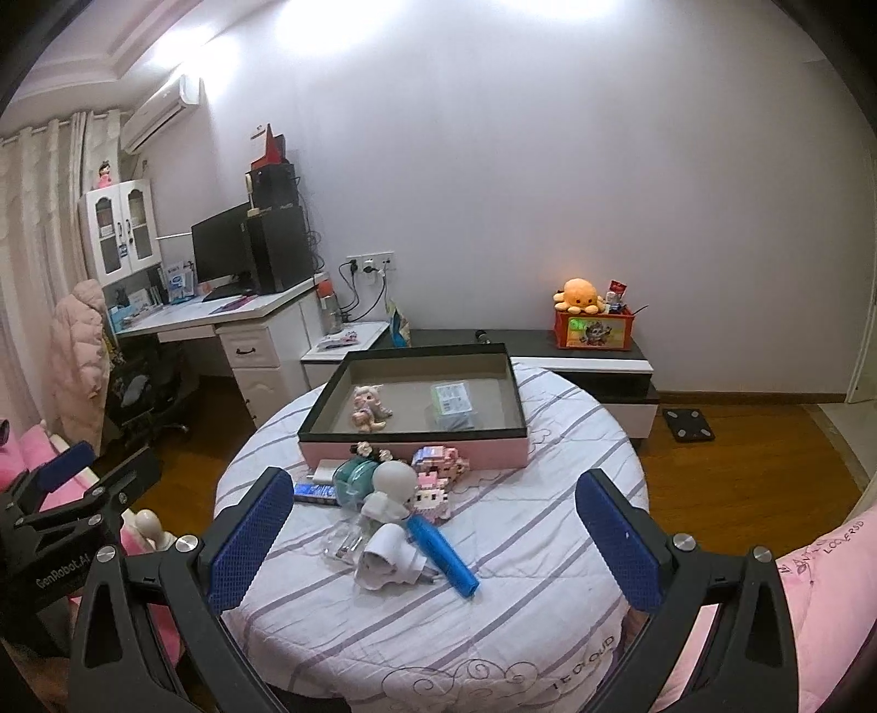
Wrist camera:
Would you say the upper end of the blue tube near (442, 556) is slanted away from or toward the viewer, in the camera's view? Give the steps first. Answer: Ends: upper (409, 516); lower (476, 594)
Axis, lower to upper (right, down, forward): [-0.56, -0.32, 0.77]
Result: Away.
